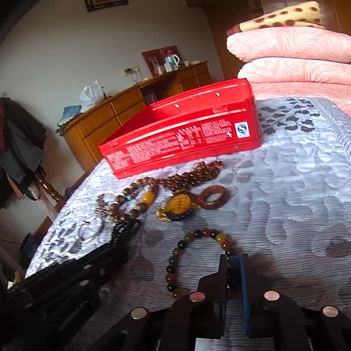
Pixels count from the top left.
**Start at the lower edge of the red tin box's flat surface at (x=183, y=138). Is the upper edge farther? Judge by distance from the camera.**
no

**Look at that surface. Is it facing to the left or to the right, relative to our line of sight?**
left

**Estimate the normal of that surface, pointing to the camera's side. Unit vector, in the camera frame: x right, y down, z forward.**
(-0.25, 0.58, -0.77)

